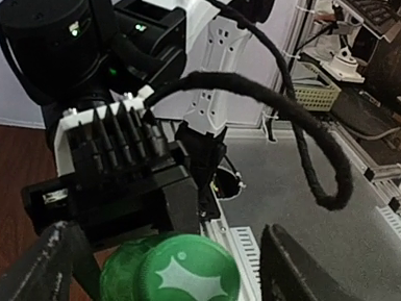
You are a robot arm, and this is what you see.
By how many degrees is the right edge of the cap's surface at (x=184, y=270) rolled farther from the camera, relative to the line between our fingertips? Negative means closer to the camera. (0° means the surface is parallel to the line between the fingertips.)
12
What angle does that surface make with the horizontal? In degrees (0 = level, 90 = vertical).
17°
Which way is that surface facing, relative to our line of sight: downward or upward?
up
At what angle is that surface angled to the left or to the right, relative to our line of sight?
right by 16°
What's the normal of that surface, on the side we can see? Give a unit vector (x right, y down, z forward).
x=0.29, y=-0.55, z=-0.78
